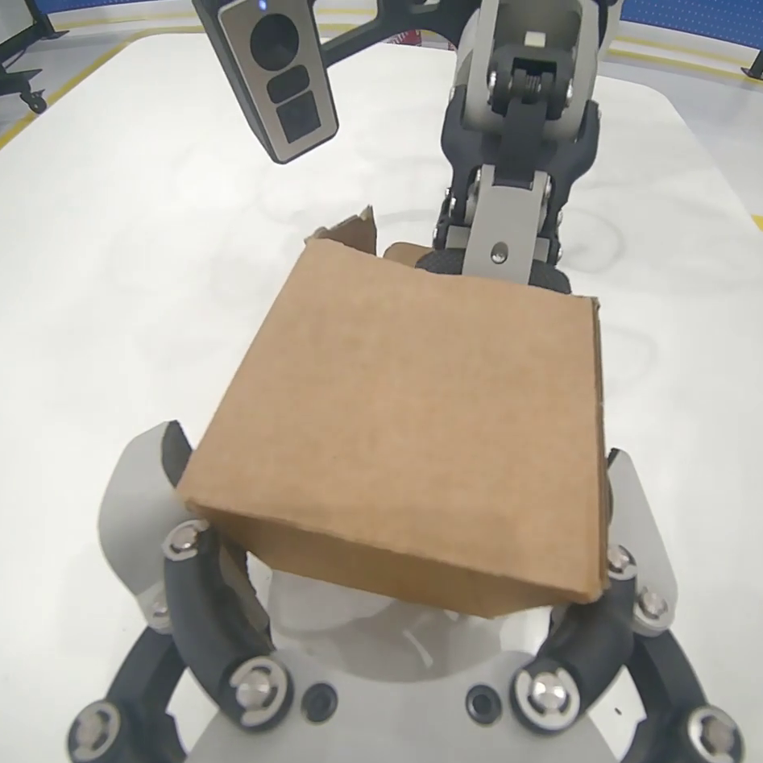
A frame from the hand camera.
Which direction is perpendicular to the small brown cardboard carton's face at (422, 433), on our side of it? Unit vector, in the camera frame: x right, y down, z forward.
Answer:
x=-0.01, y=-0.60, z=-0.80
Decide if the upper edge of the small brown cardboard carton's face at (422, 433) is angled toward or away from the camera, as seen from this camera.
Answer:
away
